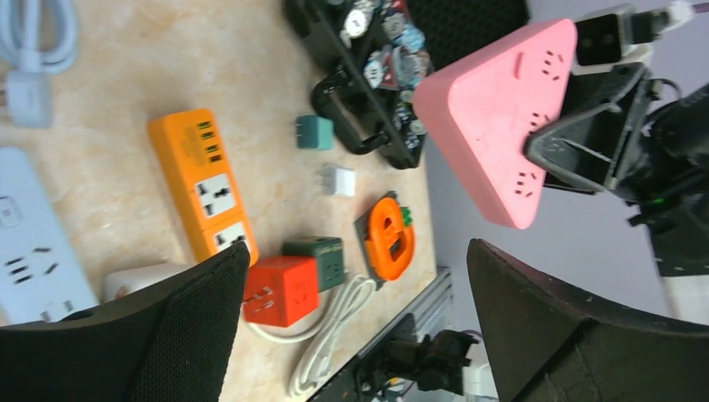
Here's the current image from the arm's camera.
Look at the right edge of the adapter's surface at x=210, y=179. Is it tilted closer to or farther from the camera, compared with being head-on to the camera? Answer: Farther.
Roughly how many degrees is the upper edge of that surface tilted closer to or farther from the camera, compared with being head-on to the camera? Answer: Farther by 4 degrees.
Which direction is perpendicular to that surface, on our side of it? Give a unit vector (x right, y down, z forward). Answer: [0.81, -0.01, -0.58]
